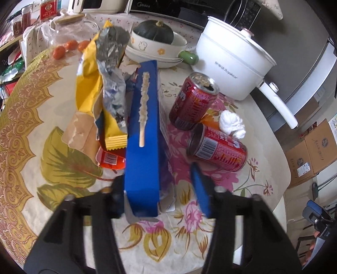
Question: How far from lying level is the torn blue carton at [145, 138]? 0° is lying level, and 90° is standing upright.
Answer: 1°

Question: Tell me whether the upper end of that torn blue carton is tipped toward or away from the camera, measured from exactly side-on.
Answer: away

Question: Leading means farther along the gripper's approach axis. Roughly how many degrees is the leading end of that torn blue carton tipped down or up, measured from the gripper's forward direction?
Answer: up by 44°

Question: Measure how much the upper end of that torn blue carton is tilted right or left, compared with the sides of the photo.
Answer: 0°

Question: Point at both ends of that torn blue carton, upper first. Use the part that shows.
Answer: [146, 60] and [148, 216]

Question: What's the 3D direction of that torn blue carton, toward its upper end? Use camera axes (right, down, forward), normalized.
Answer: (-0.09, -0.88, 0.47)

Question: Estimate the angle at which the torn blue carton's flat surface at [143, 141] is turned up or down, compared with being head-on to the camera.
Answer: up by 28°

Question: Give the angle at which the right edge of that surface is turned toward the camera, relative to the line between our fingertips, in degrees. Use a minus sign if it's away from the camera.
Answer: 2

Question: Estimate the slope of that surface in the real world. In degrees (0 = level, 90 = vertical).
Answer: 17°

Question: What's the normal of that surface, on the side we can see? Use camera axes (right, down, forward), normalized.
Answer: (0.02, -0.49, -0.87)

